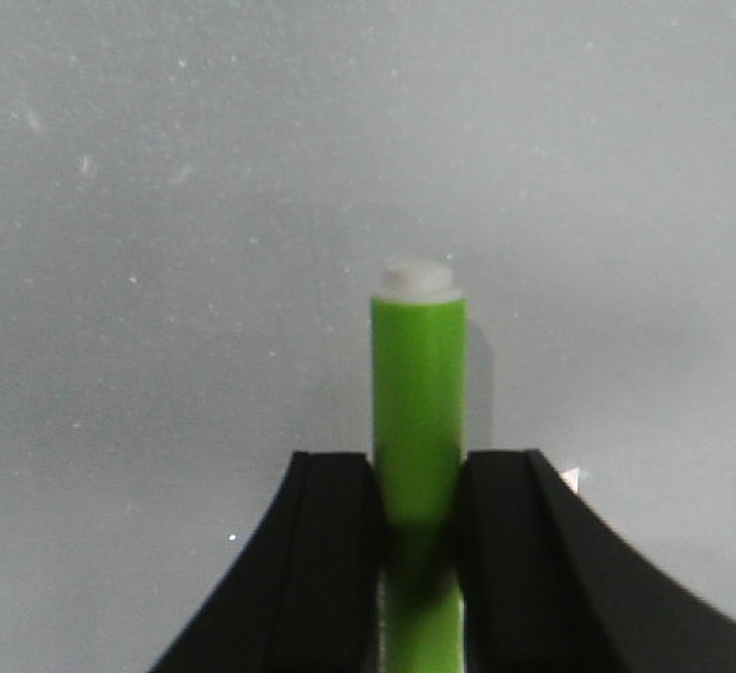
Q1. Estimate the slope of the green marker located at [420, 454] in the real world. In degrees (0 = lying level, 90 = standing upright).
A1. 7°

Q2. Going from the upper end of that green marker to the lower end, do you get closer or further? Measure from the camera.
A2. further

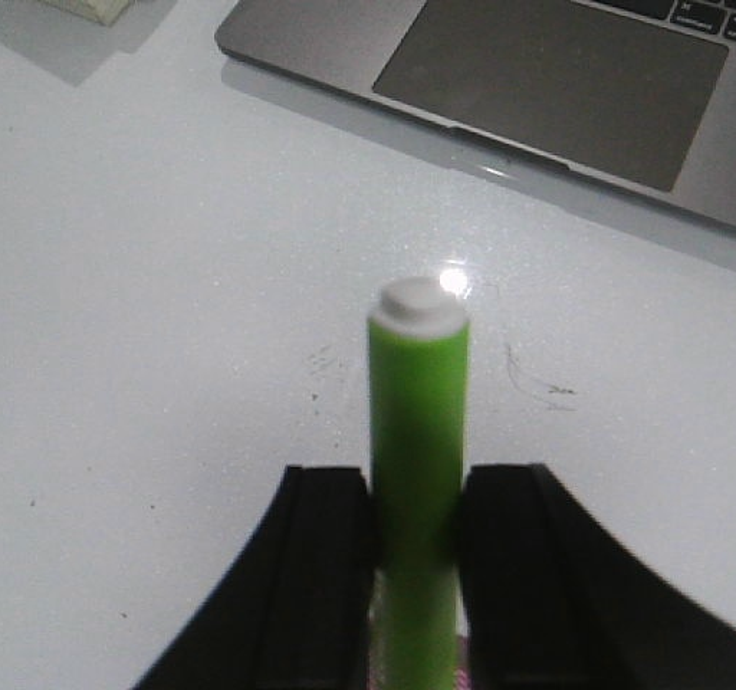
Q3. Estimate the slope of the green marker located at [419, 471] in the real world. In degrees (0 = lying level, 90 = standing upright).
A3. 48°

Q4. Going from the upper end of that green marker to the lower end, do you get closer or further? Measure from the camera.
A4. further

